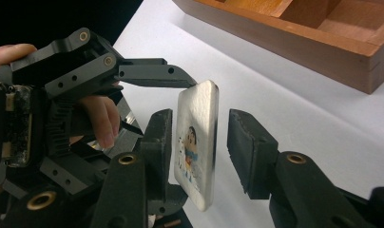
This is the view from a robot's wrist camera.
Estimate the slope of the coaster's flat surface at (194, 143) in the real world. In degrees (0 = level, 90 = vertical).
29 degrees
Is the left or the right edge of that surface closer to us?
the right edge
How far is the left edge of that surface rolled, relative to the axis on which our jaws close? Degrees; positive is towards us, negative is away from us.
-70
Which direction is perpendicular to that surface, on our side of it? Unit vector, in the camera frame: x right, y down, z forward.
(-0.92, -0.07, -0.38)
